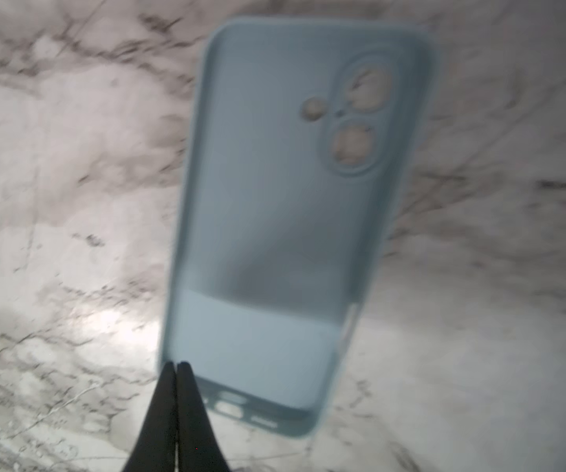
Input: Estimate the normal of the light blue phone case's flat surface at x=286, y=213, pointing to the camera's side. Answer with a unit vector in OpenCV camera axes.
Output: [0.13, 0.22, -0.97]
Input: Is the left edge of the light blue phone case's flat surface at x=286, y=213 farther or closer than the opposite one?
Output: closer
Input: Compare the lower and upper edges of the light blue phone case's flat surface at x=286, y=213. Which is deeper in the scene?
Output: the lower edge
